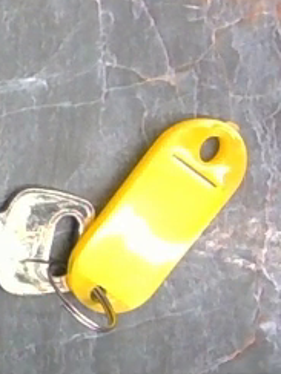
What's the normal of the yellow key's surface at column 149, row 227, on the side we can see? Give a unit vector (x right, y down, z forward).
(0.58, 0.20, -0.79)
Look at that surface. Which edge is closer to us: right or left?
left
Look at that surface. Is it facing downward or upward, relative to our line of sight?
down
